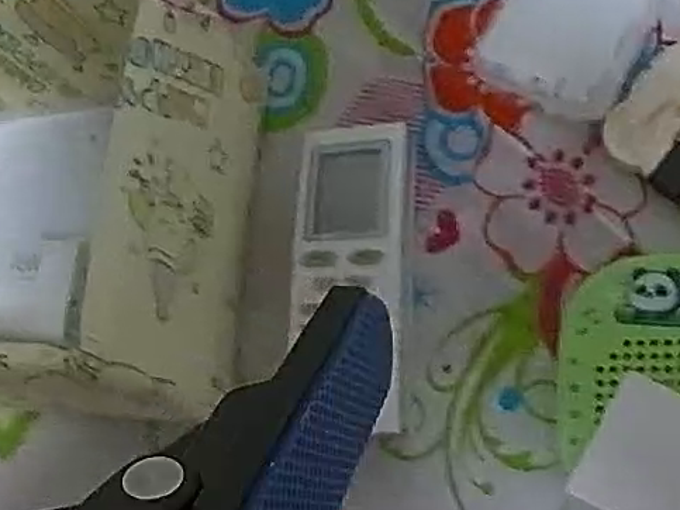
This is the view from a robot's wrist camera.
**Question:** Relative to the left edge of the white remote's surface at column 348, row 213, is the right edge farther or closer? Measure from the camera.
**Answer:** closer

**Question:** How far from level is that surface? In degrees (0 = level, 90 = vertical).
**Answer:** 1 degree

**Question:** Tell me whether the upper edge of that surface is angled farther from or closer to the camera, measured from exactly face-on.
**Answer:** farther from the camera

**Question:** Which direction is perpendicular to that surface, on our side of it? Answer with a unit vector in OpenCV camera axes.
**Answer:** (-0.39, -0.32, -0.86)

